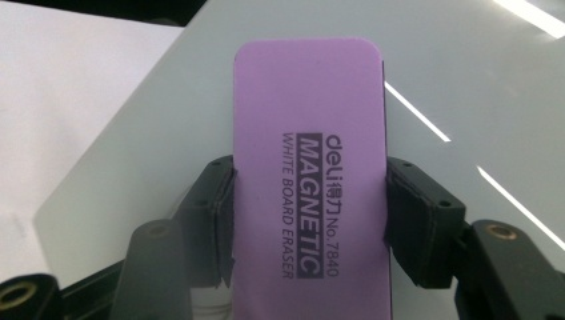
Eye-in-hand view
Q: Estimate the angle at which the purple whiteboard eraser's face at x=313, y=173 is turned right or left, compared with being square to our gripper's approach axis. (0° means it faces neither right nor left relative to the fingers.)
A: Left by 2 degrees
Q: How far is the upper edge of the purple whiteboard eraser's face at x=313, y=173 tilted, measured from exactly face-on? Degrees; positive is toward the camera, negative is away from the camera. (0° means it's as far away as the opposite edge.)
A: 0
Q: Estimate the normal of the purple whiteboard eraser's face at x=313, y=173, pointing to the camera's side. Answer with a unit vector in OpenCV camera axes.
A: [-0.03, -0.05, -1.00]
